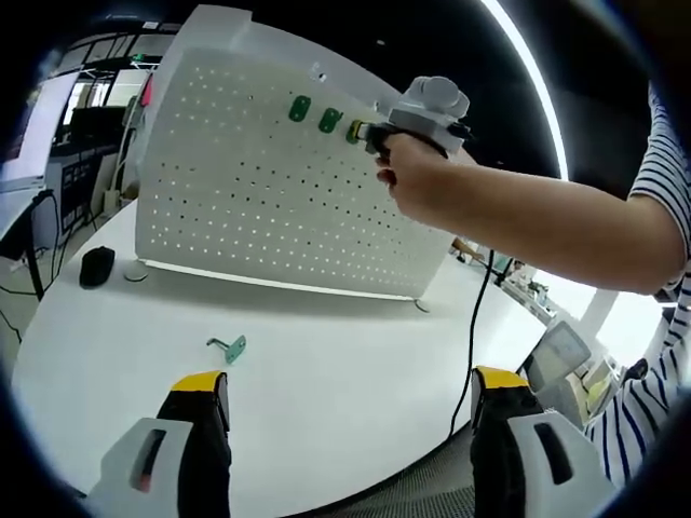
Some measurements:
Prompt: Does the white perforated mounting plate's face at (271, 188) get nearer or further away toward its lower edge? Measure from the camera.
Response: further away

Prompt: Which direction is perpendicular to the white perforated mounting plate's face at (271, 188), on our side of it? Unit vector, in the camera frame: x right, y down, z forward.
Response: x=0.40, y=0.48, z=-0.78

